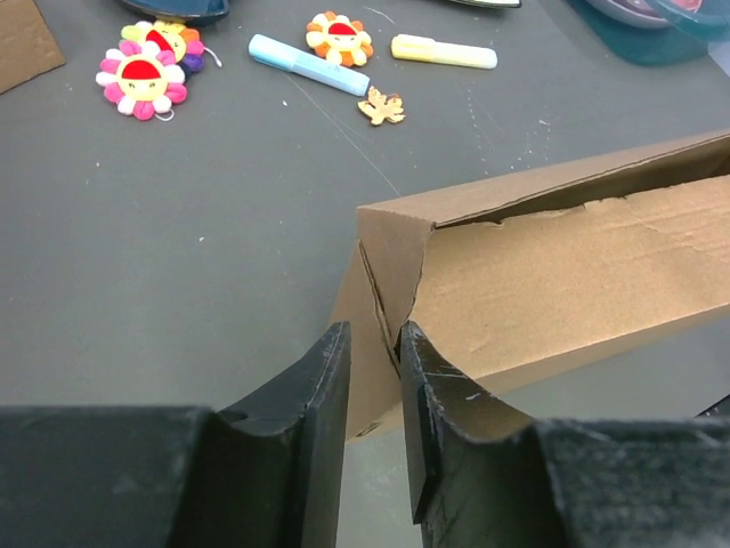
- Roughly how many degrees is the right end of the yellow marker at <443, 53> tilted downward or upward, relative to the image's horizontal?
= 8° down.
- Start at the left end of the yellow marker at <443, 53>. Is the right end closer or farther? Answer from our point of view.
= Farther.
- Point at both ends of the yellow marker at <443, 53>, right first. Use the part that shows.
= <497, 61> and <391, 45>
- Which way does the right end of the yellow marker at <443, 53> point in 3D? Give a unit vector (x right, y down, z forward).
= x=0.97, y=0.02, z=0.23
